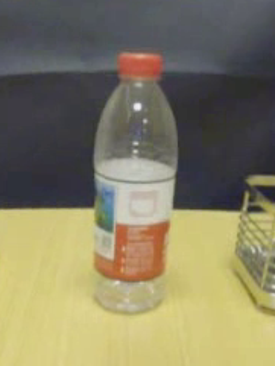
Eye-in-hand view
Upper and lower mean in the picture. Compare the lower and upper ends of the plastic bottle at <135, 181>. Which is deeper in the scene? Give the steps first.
Ends: lower <128, 312>; upper <140, 52>
Axis, upper to lower (right, down, forward): [-0.04, 0.98, 0.20]
Result: Lower.
